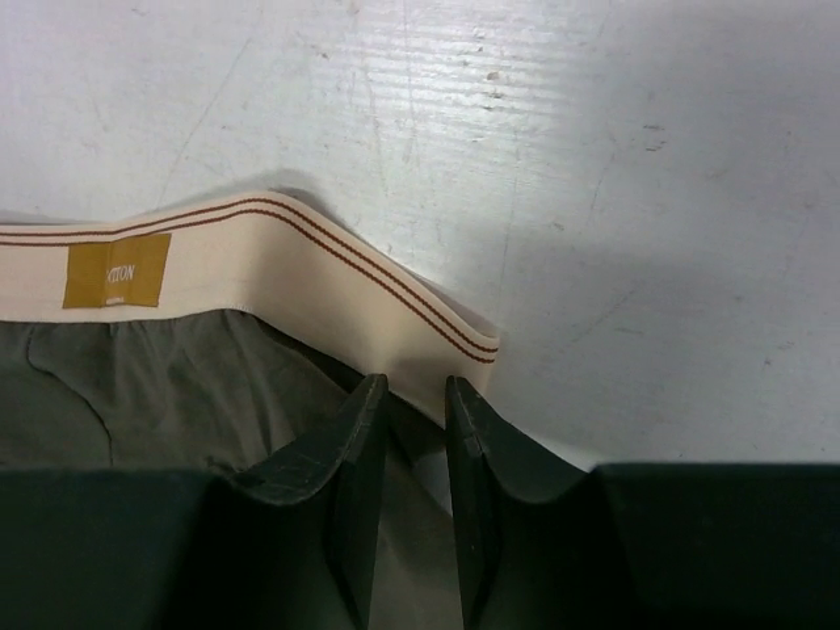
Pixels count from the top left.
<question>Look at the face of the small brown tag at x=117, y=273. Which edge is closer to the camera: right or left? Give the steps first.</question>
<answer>Normal (right, down, forward): x=-0.28, y=0.20, z=-0.94
Result: the right edge</answer>
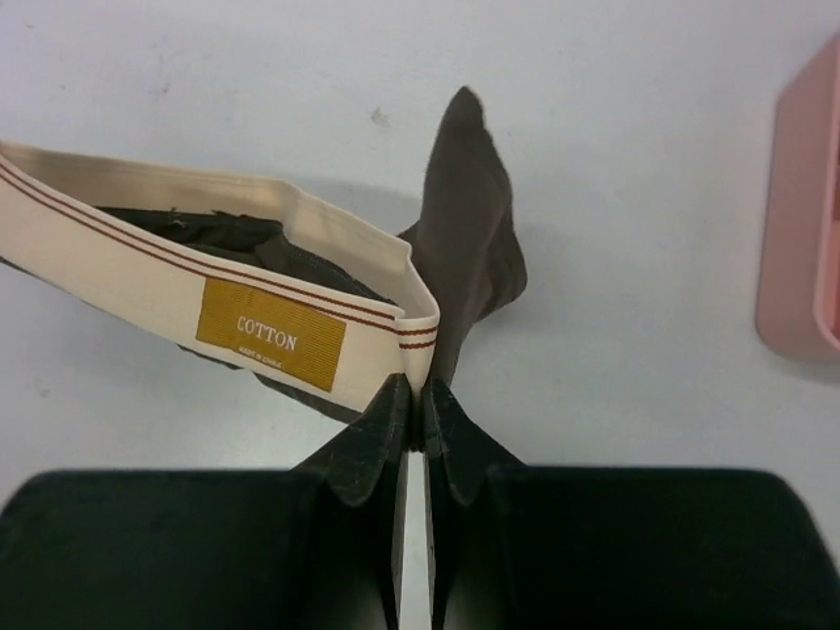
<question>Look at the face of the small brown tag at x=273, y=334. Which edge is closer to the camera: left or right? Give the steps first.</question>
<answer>Normal (right, down, forward): x=-0.38, y=0.06, z=-0.92
Result: the right edge</answer>
